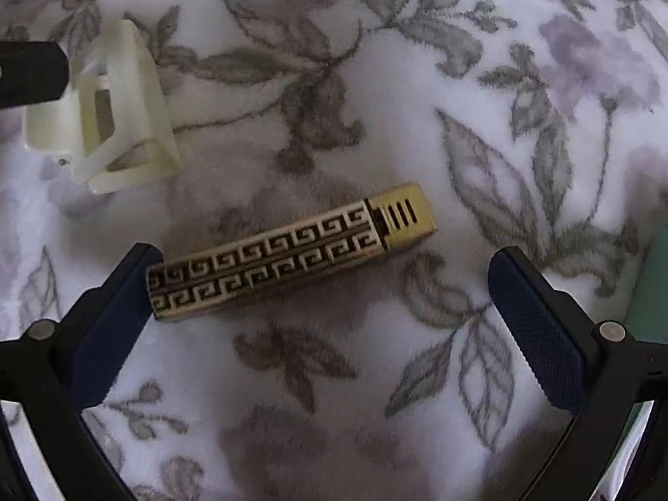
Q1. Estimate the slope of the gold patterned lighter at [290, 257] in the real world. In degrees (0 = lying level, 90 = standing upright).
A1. 0°

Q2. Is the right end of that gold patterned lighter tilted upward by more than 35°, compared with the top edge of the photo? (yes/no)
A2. no

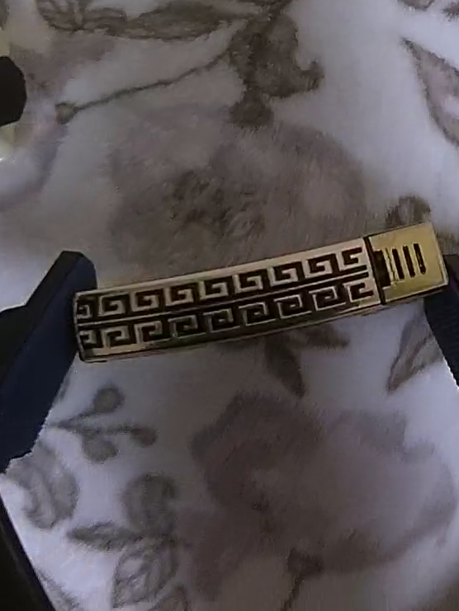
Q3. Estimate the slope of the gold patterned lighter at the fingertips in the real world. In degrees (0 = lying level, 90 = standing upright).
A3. 7°

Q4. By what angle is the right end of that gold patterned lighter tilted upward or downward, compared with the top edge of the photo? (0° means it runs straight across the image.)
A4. 12° up

